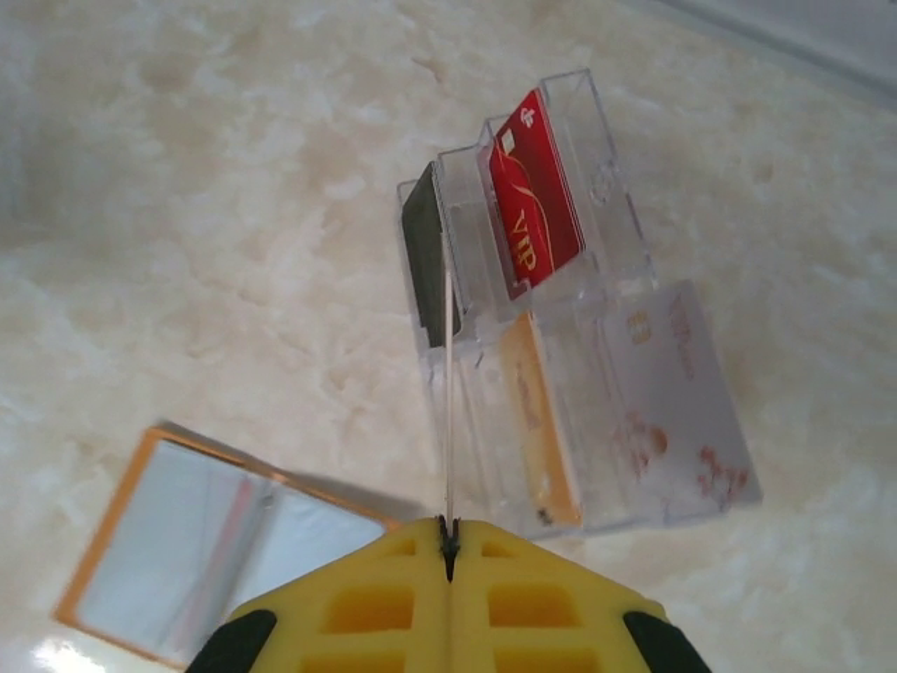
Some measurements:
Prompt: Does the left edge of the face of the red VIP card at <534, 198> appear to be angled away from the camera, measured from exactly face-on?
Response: yep

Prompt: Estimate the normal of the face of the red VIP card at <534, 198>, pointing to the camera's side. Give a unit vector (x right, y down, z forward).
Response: [-0.87, 0.03, -0.50]

